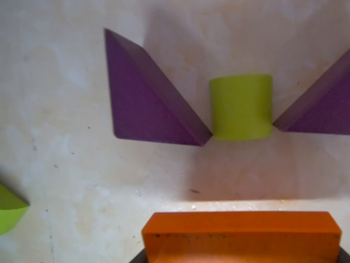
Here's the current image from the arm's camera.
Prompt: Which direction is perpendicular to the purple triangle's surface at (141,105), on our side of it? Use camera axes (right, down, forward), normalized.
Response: x=-0.33, y=0.13, z=-0.94

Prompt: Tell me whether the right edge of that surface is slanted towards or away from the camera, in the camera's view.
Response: Towards.

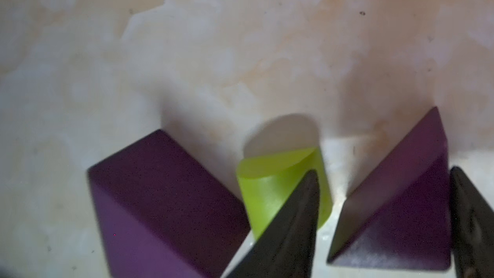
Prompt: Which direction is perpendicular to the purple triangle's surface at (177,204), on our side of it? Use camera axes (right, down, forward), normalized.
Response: x=0.41, y=-0.59, z=-0.70

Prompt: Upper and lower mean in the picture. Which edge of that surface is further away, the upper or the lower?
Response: Upper.

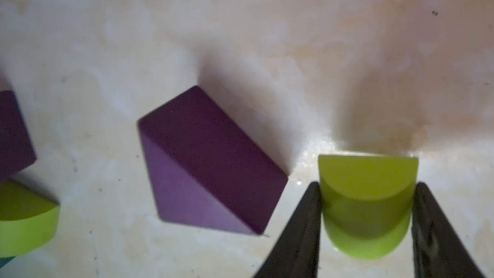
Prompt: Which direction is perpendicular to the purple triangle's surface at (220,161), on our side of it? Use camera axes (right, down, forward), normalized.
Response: x=0.53, y=-0.42, z=-0.74

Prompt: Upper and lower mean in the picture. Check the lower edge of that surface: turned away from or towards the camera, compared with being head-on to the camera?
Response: Towards.

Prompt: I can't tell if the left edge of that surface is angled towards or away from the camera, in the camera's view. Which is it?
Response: Towards.

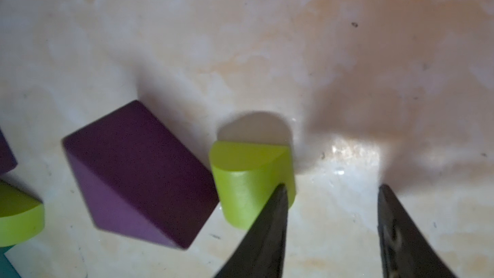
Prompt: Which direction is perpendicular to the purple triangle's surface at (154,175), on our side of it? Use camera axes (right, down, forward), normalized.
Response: x=0.51, y=-0.40, z=-0.76

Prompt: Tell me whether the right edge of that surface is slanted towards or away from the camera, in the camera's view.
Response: Away.

